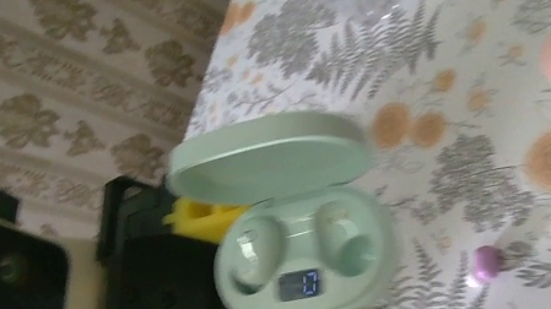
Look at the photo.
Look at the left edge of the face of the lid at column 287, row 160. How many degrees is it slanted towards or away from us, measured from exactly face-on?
towards us by 3 degrees
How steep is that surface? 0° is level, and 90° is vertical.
89 degrees
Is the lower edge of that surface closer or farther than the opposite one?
farther
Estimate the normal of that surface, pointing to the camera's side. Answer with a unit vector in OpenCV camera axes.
x=0.01, y=0.88, z=-0.48
